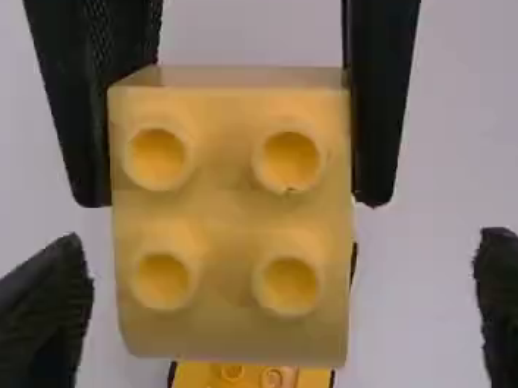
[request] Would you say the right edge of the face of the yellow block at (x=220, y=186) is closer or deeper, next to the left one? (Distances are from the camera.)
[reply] closer
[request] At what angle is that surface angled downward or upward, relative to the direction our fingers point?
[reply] 24 degrees upward
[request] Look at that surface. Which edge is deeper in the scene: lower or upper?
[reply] the lower edge
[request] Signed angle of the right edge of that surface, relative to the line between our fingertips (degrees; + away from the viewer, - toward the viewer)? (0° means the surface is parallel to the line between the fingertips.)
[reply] -4
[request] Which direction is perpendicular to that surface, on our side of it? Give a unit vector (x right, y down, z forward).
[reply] [-0.11, 0.27, -0.96]
